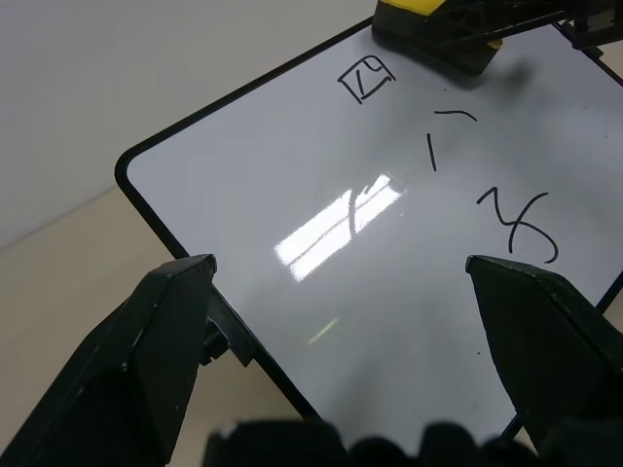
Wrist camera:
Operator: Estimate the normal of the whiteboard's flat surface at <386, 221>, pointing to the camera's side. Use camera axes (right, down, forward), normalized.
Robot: [0.15, -0.34, -0.93]
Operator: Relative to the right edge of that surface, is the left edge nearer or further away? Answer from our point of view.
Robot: Nearer
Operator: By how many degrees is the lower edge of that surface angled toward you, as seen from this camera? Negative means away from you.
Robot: 23
